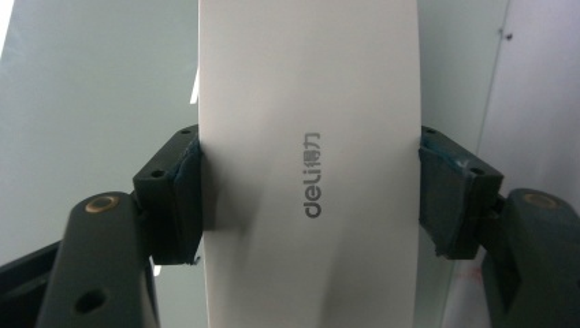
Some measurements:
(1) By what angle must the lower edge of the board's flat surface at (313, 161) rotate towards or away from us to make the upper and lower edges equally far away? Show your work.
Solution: Normal (right, down, forward): [-0.05, 0.08, -1.00]
Result: Turn it towards us by 4°
